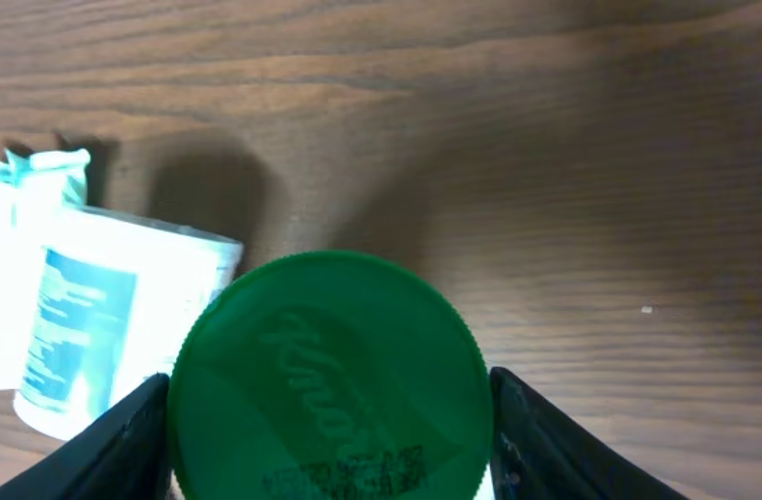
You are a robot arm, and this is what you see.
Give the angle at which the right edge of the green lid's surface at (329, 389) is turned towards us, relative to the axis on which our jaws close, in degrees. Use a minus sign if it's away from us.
-2

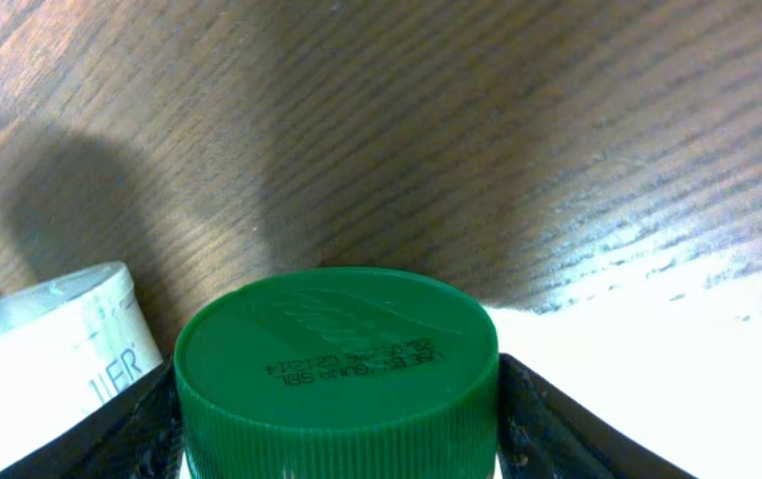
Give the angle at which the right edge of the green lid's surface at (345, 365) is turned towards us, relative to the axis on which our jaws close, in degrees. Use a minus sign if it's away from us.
3

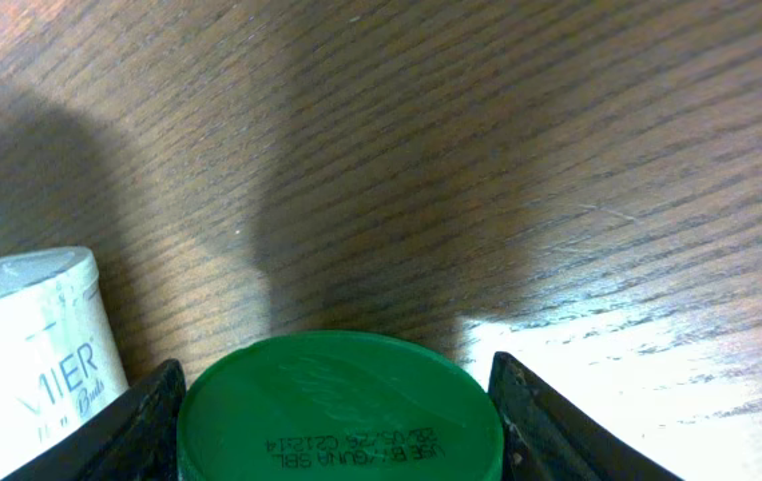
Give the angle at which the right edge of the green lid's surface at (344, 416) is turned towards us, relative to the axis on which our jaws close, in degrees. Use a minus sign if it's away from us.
-1

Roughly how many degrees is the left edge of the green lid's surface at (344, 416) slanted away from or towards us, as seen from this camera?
Towards by 3 degrees.

